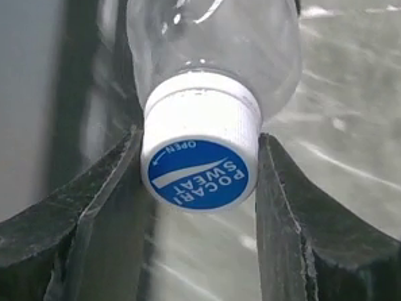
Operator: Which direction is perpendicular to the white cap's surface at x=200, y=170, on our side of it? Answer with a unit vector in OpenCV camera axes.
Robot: (-0.08, 0.69, -0.71)
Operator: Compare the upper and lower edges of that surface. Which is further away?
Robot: the lower edge
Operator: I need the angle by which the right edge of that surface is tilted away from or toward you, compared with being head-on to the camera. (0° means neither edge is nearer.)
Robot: 7 degrees toward me
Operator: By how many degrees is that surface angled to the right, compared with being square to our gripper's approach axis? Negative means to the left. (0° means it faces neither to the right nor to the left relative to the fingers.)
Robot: -3
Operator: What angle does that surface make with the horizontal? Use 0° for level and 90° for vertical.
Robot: 53 degrees
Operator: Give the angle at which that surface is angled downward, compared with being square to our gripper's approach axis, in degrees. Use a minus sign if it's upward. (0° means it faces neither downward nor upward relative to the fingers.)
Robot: -13
